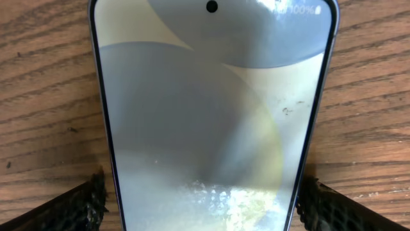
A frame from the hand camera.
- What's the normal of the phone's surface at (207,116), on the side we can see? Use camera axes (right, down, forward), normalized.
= (0.01, 0.36, -0.93)
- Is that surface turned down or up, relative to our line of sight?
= Down
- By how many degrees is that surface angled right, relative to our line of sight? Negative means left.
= 1
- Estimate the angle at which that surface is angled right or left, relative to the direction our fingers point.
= 1 degree right
